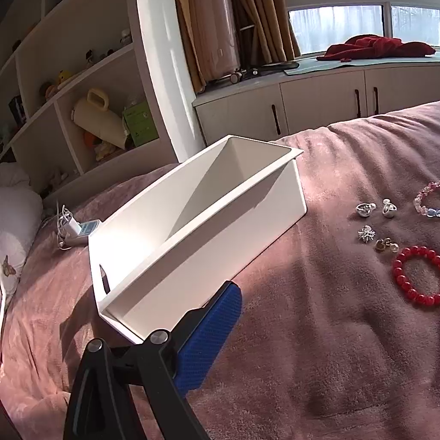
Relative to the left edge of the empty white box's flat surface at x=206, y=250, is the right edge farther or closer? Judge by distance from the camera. farther
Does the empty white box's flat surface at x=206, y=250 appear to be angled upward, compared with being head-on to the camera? no
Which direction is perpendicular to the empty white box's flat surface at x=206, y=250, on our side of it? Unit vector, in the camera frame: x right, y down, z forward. [0.50, 0.37, -0.79]
